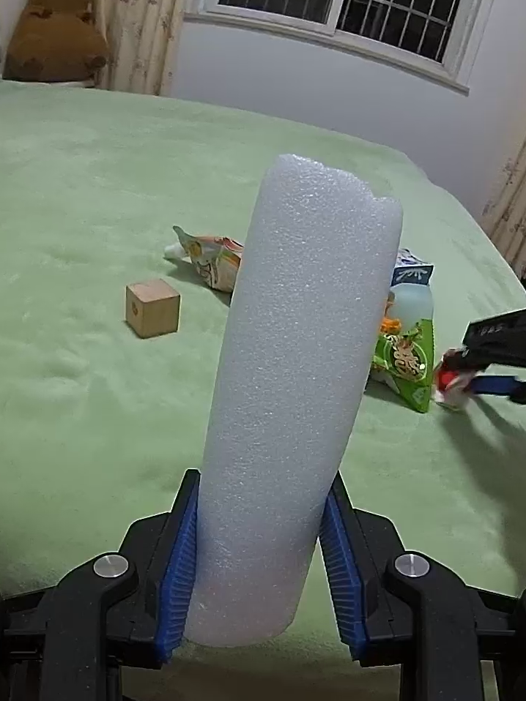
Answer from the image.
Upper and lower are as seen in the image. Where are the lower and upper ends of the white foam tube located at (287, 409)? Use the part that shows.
(230, 652) and (337, 163)
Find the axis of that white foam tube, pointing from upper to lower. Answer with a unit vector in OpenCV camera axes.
[-0.20, 0.98, 0.08]
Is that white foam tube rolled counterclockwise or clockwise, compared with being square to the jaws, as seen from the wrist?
clockwise
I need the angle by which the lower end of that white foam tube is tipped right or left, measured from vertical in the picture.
12° left
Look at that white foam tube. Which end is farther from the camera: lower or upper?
lower
